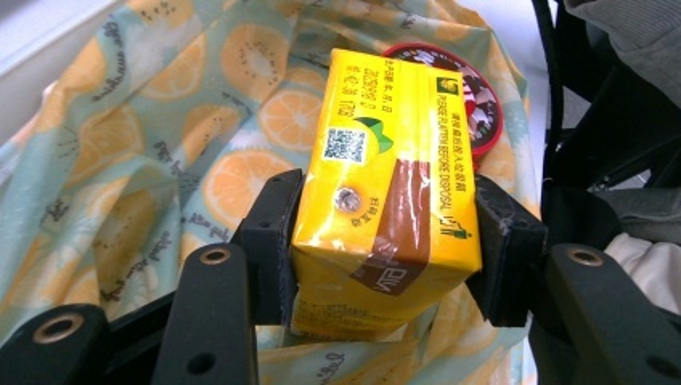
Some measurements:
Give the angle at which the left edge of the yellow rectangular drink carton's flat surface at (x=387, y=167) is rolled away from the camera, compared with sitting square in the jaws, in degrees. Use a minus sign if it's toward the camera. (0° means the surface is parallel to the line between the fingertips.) -8
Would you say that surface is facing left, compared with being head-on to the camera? no
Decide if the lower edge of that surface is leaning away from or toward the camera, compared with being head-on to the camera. toward the camera
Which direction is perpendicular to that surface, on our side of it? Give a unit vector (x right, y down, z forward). x=0.14, y=-0.49, z=-0.86
